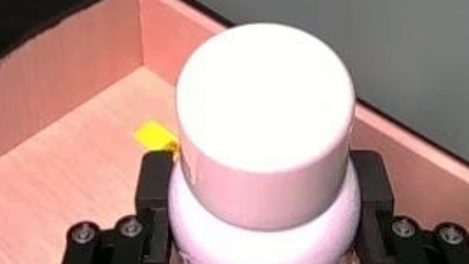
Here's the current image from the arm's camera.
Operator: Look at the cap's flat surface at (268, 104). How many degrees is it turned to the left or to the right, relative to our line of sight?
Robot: left by 3°
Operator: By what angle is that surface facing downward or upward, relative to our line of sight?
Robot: up by 38°
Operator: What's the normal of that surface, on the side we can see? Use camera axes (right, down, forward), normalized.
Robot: (-0.07, -0.58, -0.81)
